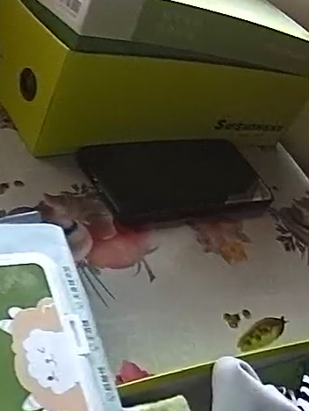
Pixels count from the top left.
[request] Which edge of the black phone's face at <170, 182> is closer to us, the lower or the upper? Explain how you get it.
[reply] Normal (right, down, forward): (0.40, -0.65, -0.65)
Result: The lower edge
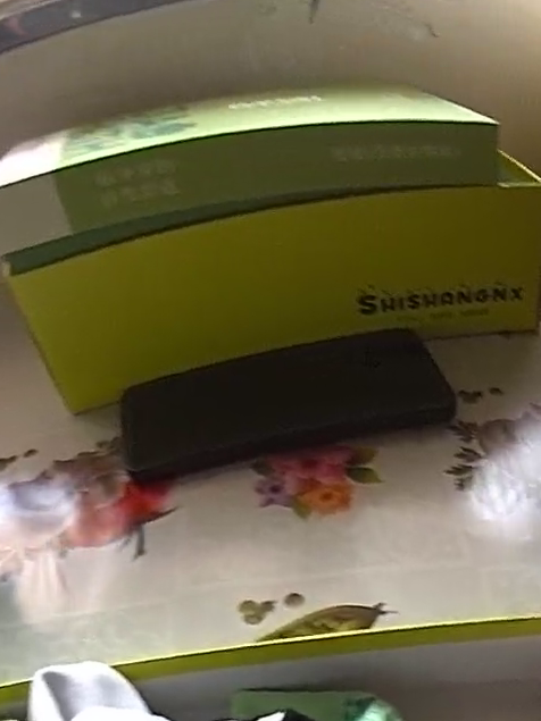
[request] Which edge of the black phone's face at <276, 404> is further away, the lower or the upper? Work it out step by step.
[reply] Normal (right, down, forward): (-0.17, -0.80, -0.58)
Result: The upper edge
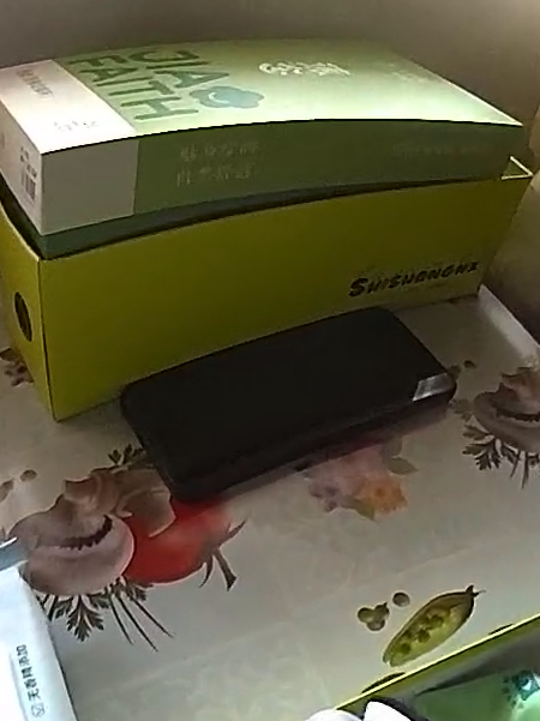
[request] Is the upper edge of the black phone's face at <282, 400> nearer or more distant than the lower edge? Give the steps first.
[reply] Normal (right, down, forward): (0.11, -0.71, -0.70)
Result: More distant
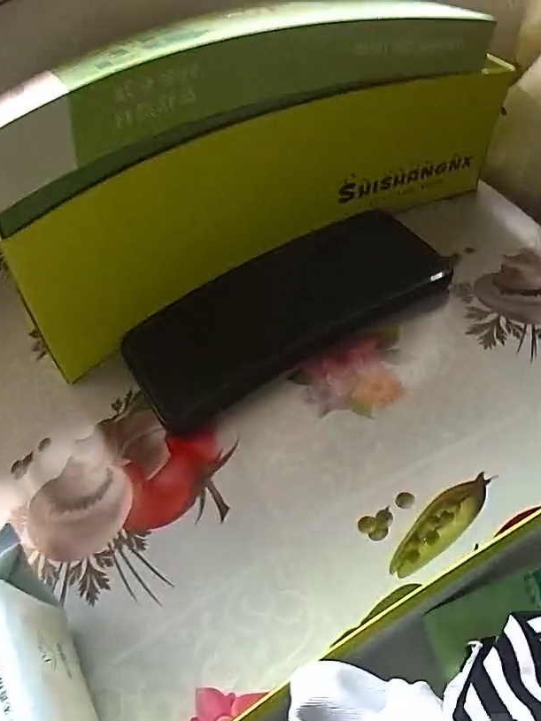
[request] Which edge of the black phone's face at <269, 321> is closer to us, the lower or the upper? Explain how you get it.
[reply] Normal (right, down, forward): (-0.13, -0.63, -0.76)
Result: The lower edge
